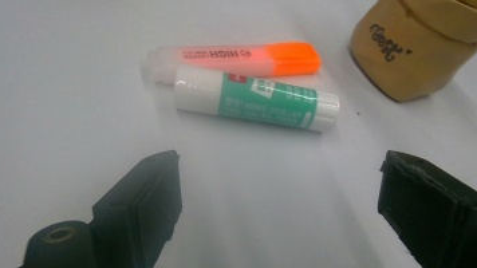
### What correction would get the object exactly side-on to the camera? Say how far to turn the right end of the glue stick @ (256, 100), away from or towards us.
turn it towards us by 8 deg

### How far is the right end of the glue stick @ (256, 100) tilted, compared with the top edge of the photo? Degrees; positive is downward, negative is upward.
10

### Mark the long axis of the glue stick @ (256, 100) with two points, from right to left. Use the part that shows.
(337, 115) and (174, 86)

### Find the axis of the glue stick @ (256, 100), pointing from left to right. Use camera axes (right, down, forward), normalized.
x=0.98, y=0.16, z=0.08

